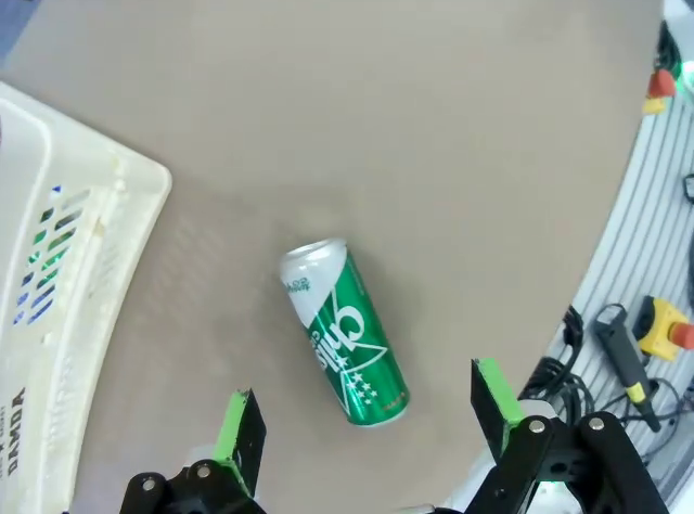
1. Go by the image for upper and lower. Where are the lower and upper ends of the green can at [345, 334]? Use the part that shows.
[385, 423] and [305, 244]
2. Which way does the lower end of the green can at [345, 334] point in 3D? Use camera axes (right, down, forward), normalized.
(0.39, 0.91, 0.14)
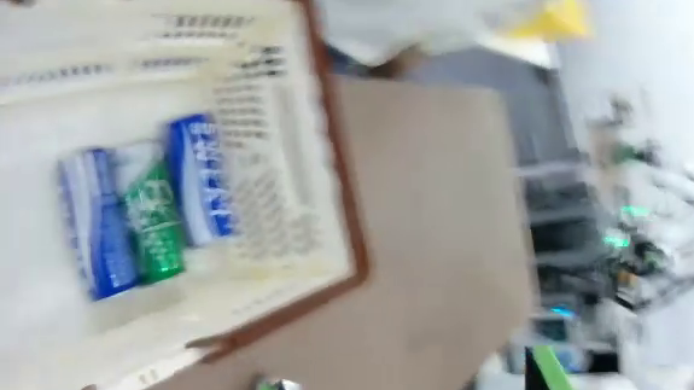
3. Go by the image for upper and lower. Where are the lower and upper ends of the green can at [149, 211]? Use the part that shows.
[168, 278] and [135, 143]
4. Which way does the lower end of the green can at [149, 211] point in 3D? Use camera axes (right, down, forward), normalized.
(0.25, 0.97, 0.01)
